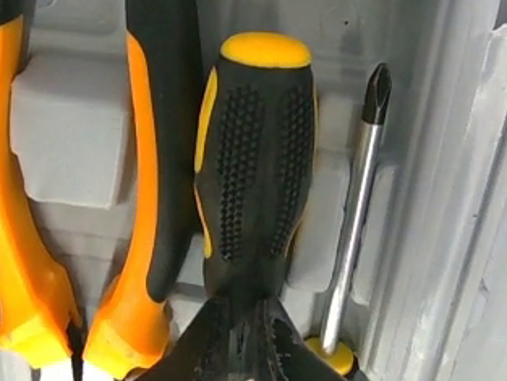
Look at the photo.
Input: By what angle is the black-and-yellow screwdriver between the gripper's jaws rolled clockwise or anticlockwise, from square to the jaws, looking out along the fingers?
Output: clockwise by 6 deg
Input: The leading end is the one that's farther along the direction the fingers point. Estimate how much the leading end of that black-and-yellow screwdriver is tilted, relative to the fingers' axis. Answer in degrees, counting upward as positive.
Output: 68
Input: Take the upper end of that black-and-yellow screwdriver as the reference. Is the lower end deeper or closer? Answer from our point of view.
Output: deeper
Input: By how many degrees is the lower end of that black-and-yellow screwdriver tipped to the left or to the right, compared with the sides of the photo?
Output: left by 6 deg
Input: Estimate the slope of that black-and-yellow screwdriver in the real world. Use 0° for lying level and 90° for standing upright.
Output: 2 deg
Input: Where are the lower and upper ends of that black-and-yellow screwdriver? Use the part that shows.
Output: [239, 310] and [270, 33]
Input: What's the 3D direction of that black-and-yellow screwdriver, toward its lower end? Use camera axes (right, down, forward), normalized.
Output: x=-0.10, y=0.90, z=0.41
